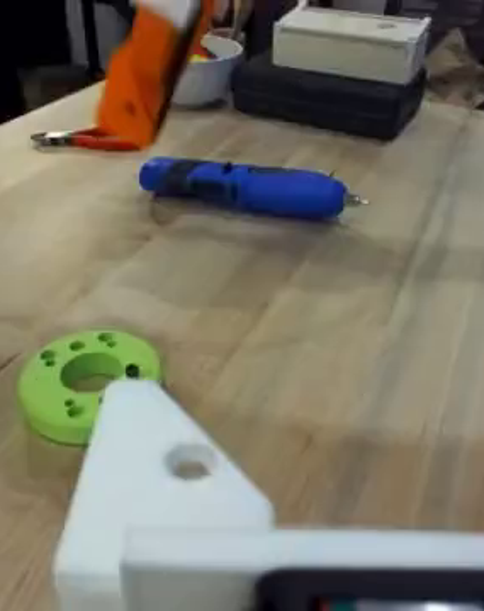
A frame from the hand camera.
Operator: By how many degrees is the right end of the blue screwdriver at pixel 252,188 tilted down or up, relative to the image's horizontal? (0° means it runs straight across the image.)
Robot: down by 9°
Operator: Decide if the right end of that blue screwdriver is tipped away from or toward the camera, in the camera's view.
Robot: toward the camera
